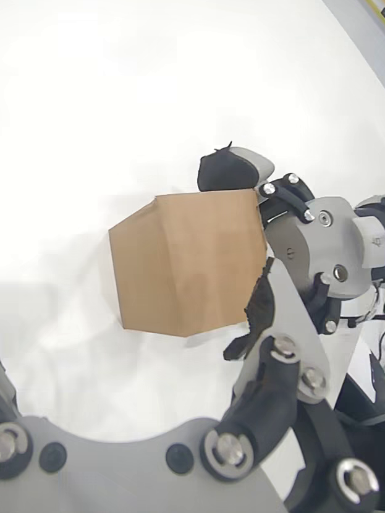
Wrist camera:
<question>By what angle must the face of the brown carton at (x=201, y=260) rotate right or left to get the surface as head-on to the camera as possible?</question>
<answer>Turn it 34° left.</answer>
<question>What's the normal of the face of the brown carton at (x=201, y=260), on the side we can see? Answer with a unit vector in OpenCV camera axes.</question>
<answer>x=0.54, y=-0.12, z=-0.84</answer>
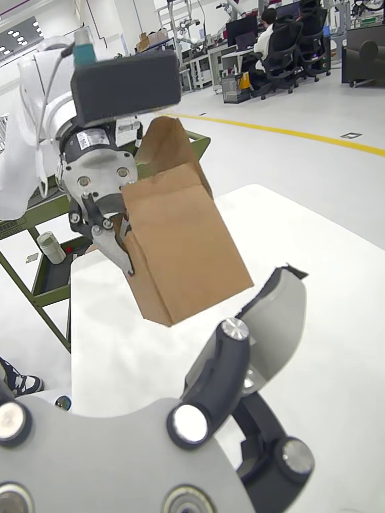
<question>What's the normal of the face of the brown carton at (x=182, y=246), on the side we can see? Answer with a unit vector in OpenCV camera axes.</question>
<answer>x=0.38, y=-0.18, z=-0.91</answer>
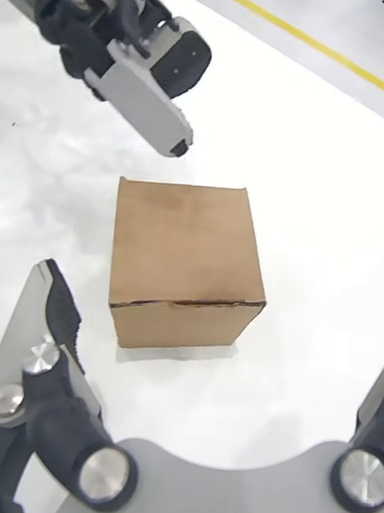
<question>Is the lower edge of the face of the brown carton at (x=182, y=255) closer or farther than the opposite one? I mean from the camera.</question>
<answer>Closer.</answer>
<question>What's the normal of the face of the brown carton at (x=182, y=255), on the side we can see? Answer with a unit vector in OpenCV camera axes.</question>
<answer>x=0.11, y=-0.47, z=-0.88</answer>
